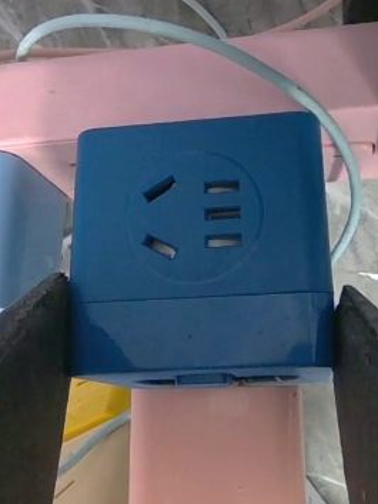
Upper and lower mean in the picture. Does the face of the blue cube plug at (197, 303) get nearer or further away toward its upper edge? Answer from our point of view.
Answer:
further away
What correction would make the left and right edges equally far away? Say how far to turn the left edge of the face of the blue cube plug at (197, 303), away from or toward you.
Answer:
turn it toward me by 10°
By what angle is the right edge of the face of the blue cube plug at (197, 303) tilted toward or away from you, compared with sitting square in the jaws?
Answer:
toward by 7°
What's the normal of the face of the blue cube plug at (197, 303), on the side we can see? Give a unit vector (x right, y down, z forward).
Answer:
x=-0.19, y=-0.29, z=-0.94
